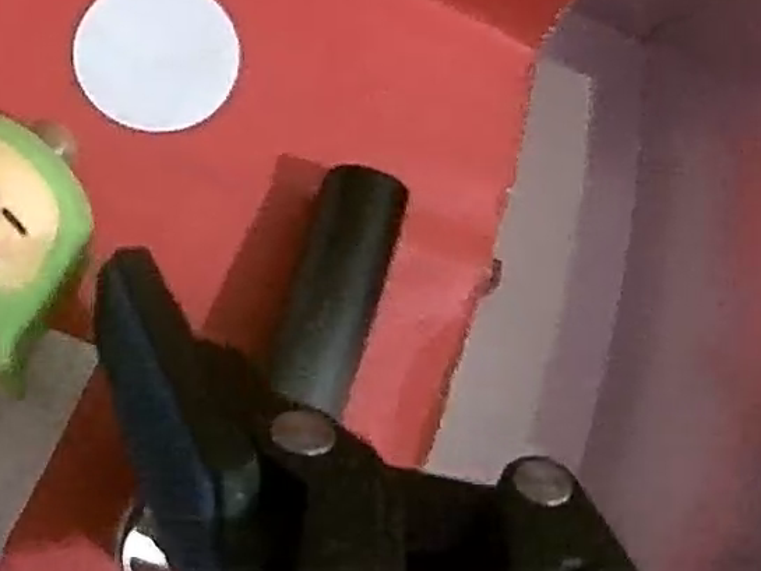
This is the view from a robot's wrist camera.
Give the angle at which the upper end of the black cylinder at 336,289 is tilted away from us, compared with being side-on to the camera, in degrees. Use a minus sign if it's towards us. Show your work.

Ends: upper 367,168; lower 299,409
Axis, lower to upper (right, down, forward): x=0.22, y=-0.93, z=0.29
Result: 17

